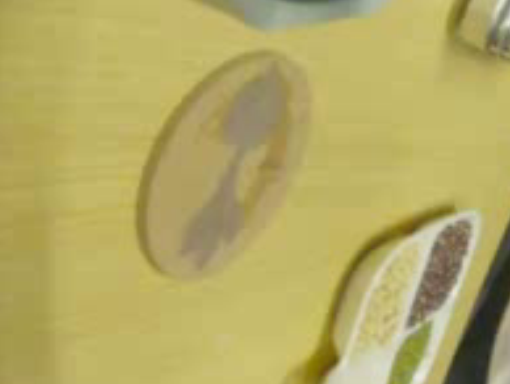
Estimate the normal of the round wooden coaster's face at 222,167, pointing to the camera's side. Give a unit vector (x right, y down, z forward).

x=0.77, y=0.35, z=-0.53

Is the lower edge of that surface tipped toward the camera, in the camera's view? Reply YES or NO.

NO

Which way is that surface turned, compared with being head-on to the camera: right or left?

right

